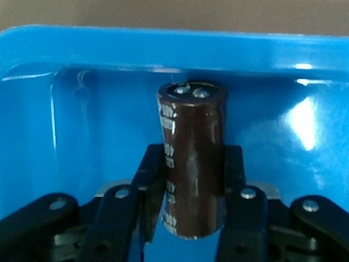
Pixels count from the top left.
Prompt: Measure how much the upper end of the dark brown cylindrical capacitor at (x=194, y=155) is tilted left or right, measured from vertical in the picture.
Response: 3° left

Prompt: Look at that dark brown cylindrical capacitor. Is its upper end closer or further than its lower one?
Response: Closer

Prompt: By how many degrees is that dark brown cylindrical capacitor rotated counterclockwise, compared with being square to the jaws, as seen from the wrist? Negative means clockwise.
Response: 1

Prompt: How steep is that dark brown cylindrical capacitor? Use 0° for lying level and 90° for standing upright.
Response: 2°

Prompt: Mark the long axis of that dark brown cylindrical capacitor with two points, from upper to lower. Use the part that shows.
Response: (x=190, y=82) and (x=198, y=238)

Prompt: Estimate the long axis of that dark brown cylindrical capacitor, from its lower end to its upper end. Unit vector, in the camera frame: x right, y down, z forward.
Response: (-0.07, -0.90, -0.43)

